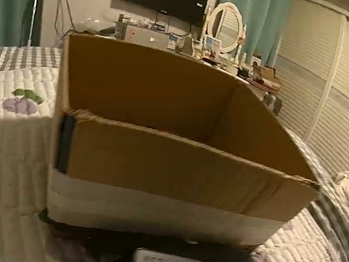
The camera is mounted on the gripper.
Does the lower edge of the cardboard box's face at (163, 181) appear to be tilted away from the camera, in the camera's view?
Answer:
yes
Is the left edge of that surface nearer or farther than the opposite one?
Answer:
nearer
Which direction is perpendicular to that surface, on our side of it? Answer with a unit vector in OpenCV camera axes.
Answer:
[0.27, 0.53, -0.81]
